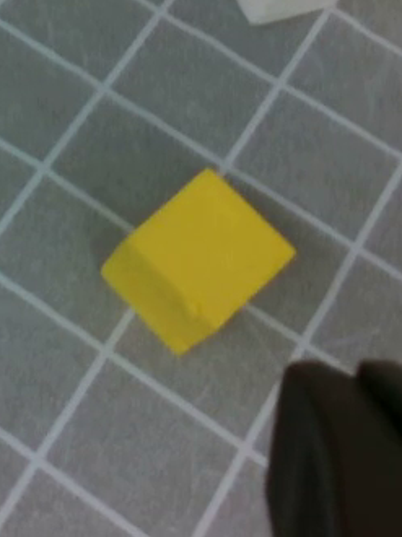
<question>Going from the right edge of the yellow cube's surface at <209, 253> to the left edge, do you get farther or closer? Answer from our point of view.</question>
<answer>closer</answer>
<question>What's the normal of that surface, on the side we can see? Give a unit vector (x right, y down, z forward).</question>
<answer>x=0.32, y=-0.29, z=-0.90</answer>
